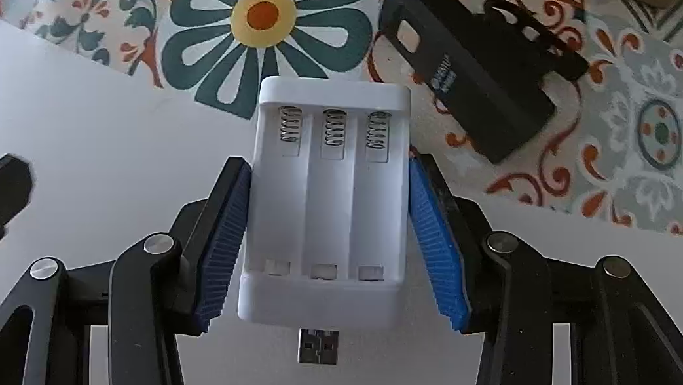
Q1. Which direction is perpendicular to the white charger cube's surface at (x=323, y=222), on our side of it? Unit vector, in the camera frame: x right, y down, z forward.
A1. [0.03, -0.11, -0.99]

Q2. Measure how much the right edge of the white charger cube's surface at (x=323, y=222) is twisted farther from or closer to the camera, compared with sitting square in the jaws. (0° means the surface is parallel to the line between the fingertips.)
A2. 0 degrees

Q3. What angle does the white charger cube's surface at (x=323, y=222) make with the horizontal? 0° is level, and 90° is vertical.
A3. 4 degrees

